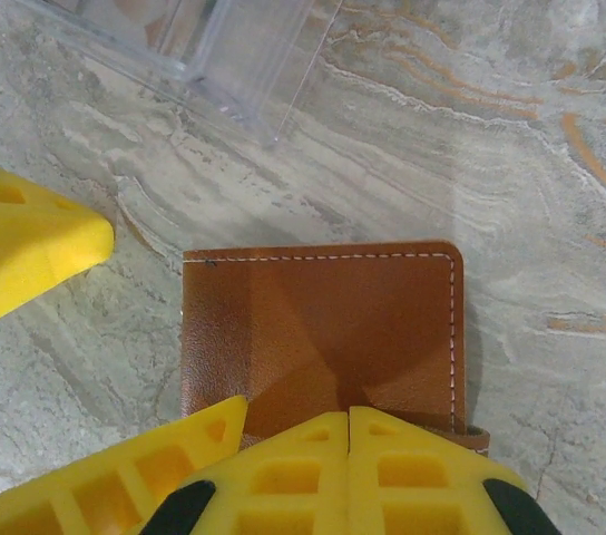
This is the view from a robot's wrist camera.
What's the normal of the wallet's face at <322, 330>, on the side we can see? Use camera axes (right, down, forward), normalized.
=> [-0.41, -0.04, -0.91]
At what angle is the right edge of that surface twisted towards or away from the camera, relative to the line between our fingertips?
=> 19° towards the camera
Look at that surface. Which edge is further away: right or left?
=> the left edge
